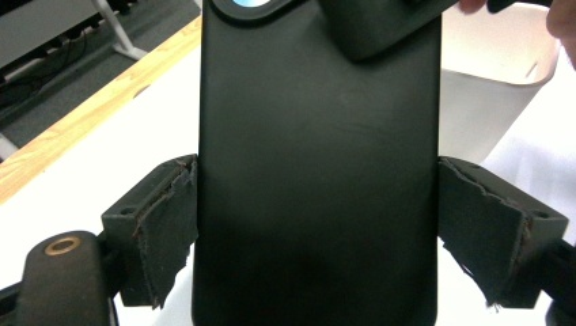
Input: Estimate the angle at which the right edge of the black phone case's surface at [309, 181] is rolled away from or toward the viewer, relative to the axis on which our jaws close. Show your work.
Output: Normal (right, down, forward): [0.00, -0.07, -1.00]
Line between the fingertips: [1.00, 0.00, 0.00]
Result: 0°
